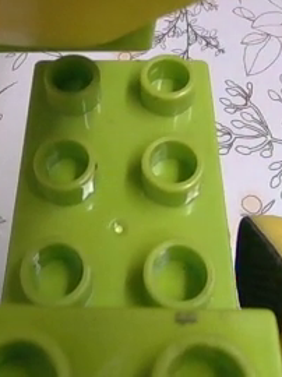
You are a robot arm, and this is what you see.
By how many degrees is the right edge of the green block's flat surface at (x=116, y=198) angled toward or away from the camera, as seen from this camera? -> 0 degrees.
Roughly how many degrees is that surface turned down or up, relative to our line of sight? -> 25 degrees up.
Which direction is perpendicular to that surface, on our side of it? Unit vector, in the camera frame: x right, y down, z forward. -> x=0.03, y=-0.43, z=-0.90
